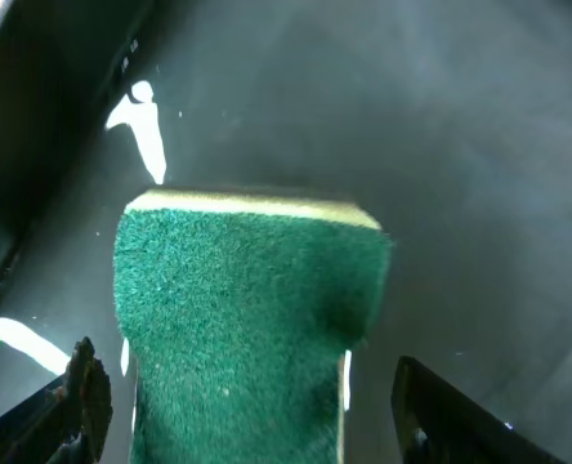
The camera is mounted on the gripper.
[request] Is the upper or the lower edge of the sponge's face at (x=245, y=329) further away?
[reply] lower
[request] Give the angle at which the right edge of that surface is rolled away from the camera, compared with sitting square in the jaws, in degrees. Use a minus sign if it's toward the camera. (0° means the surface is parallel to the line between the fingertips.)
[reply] -2
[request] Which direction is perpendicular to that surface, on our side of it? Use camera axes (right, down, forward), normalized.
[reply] (0.05, 0.19, -0.98)
